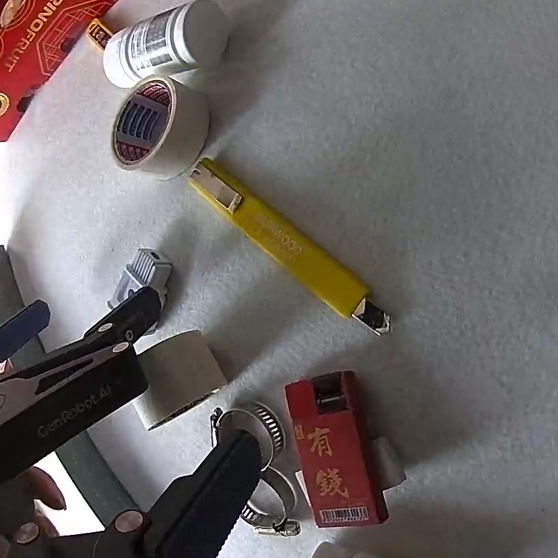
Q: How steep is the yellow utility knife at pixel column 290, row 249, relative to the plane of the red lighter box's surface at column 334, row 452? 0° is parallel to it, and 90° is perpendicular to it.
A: 14°
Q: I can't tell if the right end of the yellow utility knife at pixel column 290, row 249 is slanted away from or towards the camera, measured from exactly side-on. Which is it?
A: towards
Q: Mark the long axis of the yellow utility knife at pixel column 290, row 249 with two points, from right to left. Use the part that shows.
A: column 389, row 330 and column 195, row 166
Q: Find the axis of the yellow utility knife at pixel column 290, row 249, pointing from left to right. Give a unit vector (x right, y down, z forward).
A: x=0.71, y=0.61, z=-0.36
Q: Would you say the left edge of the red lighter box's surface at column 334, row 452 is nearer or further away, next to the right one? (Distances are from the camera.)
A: further away
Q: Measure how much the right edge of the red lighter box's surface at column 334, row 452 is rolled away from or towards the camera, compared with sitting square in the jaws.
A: towards by 15°
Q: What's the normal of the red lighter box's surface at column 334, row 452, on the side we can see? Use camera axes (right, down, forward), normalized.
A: x=-0.57, y=-0.20, z=-0.80
